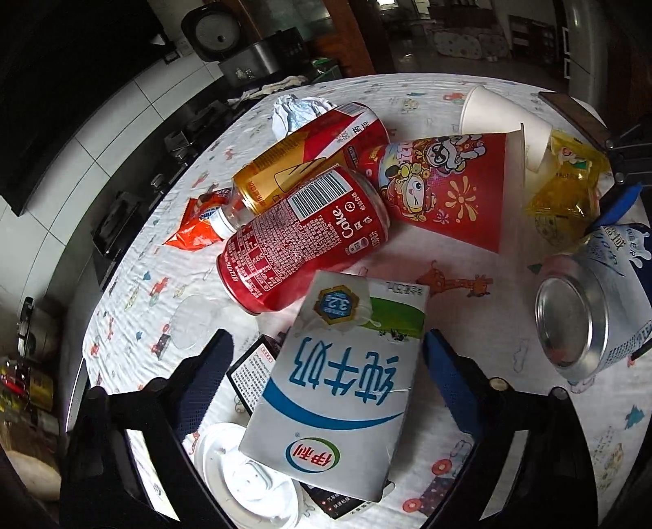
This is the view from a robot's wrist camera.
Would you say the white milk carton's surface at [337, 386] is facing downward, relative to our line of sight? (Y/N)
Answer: N
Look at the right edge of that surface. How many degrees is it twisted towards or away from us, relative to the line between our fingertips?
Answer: towards by 11 degrees
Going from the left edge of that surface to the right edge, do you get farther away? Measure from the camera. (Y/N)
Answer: N
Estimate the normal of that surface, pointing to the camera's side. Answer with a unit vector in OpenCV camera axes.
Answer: [-0.18, -0.66, -0.73]
